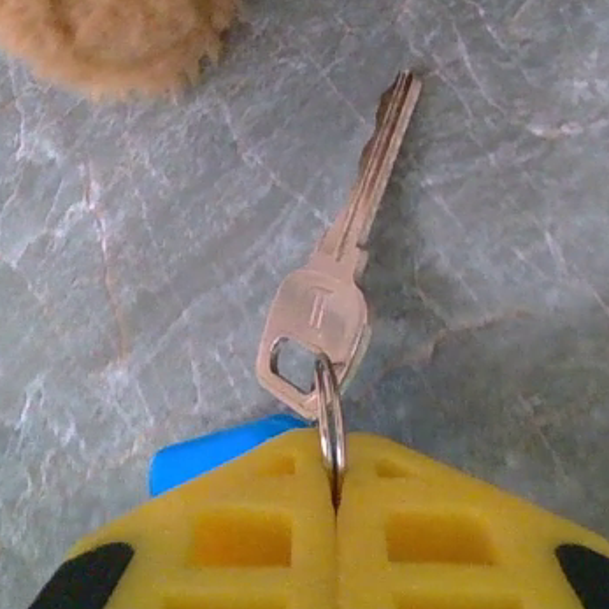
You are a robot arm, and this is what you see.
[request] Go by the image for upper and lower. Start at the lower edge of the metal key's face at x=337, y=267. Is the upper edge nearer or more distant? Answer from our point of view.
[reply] More distant.
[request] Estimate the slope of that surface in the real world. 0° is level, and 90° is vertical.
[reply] 19°.
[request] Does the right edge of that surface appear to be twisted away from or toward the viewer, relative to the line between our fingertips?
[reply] Toward.
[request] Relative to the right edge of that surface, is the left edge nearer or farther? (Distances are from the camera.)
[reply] Farther.
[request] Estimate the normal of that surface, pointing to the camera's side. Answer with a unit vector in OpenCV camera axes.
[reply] x=-0.61, y=-0.18, z=-0.77
